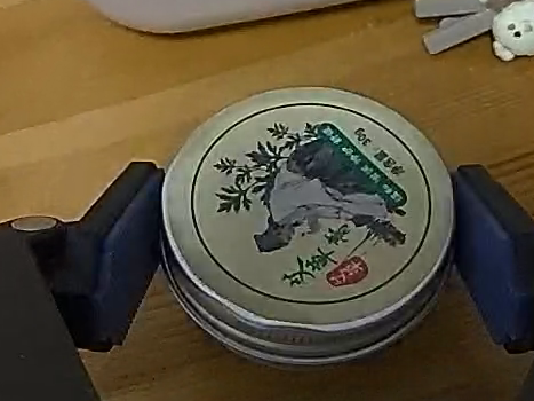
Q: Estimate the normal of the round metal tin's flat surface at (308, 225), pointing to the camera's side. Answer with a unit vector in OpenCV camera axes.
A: x=-0.10, y=-0.43, z=-0.90
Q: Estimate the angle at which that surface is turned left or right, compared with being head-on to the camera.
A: 4° left
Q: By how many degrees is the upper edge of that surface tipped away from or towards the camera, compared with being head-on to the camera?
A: 24° away
